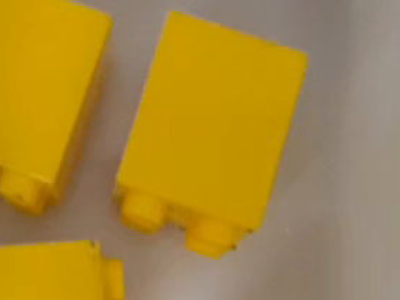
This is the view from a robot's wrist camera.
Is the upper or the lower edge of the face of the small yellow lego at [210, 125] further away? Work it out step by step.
Normal (right, down, forward): x=0.10, y=-0.19, z=-0.98
Result: the upper edge
